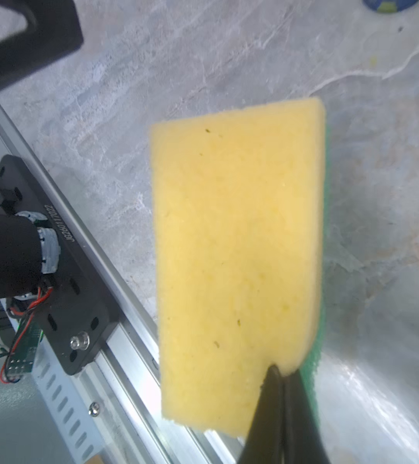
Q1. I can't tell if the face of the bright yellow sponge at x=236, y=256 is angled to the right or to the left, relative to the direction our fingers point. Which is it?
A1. Left

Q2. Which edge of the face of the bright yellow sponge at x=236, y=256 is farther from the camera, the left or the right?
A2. Left

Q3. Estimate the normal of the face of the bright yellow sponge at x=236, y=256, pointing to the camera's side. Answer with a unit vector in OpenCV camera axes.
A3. x=-0.62, y=0.03, z=-0.79

